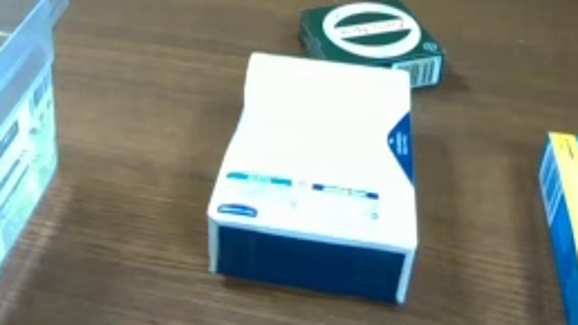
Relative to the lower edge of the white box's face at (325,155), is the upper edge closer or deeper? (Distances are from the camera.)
deeper
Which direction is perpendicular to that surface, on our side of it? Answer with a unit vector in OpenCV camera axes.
x=0.04, y=-0.73, z=-0.69
